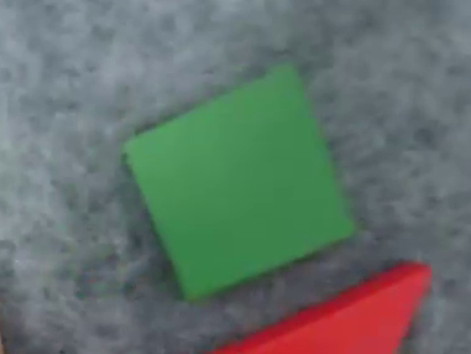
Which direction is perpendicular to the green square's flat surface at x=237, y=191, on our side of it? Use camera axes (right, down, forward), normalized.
(0.16, -0.01, -0.99)

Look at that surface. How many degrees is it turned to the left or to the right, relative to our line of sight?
10° to the right

